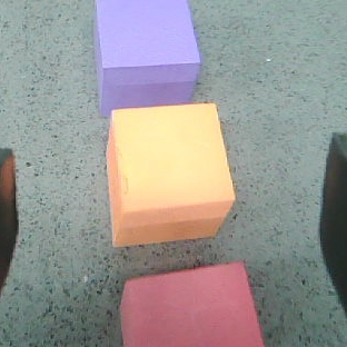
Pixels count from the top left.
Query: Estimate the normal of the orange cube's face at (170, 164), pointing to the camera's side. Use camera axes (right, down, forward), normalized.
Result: x=0.11, y=-0.39, z=-0.91
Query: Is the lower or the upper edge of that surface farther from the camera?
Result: the upper edge
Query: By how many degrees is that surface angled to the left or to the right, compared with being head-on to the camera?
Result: 7° to the right
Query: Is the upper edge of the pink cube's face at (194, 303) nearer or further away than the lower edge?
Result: further away
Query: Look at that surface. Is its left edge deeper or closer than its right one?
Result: closer
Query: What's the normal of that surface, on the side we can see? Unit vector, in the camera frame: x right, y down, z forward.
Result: x=0.13, y=-0.40, z=-0.91
